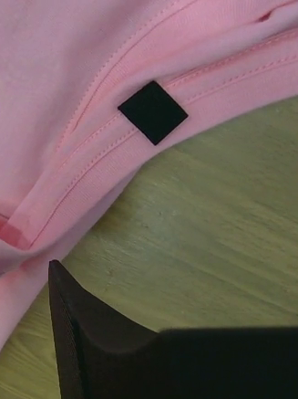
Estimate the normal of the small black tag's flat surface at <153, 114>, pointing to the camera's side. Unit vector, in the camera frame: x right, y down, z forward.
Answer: x=0.11, y=0.32, z=-0.94
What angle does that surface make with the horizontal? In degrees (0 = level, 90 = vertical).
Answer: 3°
